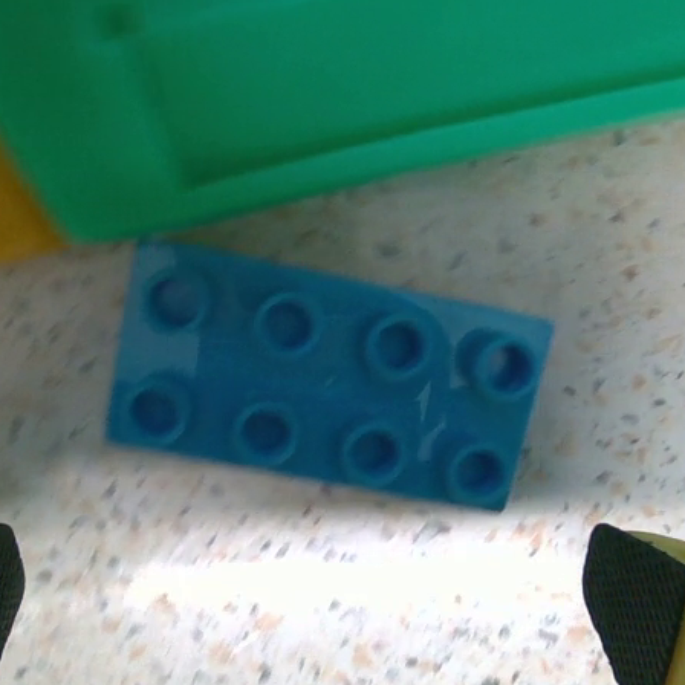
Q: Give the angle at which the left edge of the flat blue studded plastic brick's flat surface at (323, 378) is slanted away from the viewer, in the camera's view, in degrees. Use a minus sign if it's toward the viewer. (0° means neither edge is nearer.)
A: -5
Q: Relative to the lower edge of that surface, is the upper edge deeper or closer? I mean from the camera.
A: closer
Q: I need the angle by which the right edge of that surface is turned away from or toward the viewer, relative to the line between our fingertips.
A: away from the viewer by 4 deg
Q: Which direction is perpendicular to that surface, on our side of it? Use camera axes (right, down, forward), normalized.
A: x=0.12, y=0.15, z=-0.98
